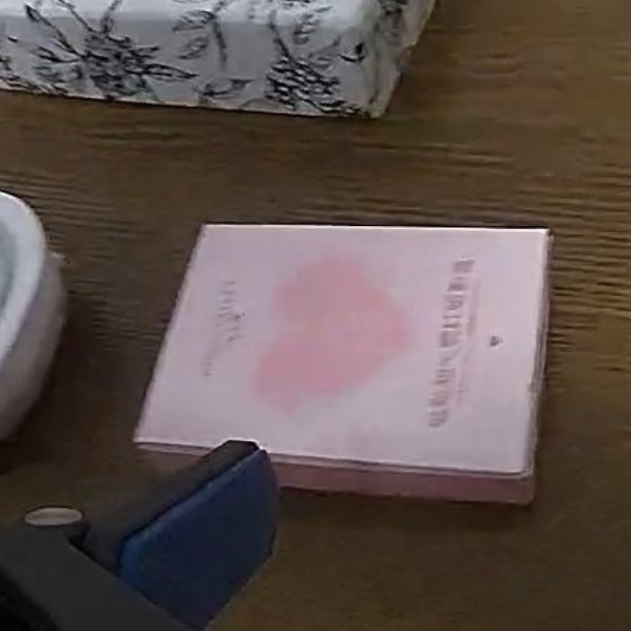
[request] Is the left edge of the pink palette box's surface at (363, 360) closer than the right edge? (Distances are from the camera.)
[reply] No
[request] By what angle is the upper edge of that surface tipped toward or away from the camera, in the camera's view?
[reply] Away from the camera by 31 deg
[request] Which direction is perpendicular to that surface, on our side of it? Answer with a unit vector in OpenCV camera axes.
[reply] (-0.27, -0.54, -0.80)
